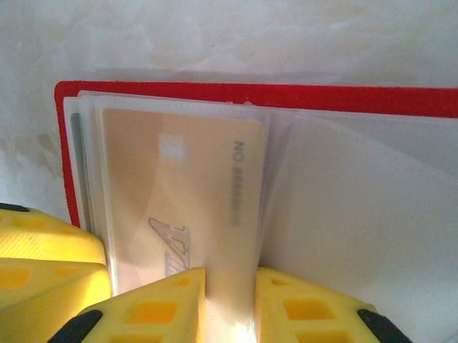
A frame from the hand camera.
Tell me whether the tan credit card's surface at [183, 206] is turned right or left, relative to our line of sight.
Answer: Left.
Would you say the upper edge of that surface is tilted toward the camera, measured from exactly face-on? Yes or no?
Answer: Yes.
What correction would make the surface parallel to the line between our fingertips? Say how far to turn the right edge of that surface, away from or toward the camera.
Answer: Turn it 22° away from the camera.
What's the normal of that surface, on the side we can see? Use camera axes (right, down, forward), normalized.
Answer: (-0.37, 0.26, -0.89)
